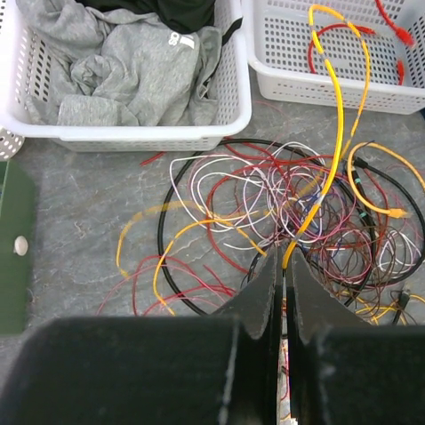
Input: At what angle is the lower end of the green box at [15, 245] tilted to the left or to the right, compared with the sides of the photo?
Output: 2° to the left
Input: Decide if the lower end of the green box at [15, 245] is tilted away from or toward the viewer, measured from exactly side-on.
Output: toward the viewer
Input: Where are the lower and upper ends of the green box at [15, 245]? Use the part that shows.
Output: [12, 334] and [18, 161]
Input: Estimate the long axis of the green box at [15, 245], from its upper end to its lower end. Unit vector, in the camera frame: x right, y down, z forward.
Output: (0.08, 0.97, -0.21)
